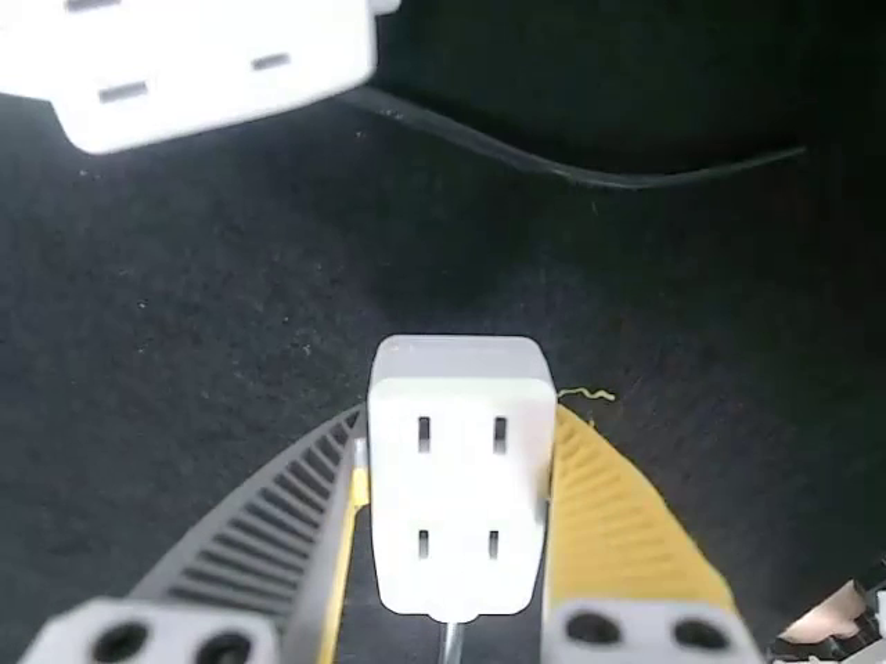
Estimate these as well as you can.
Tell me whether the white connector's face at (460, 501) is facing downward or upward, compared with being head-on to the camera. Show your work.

Normal (right, down, forward): x=0.05, y=0.44, z=-0.90
Result: Down

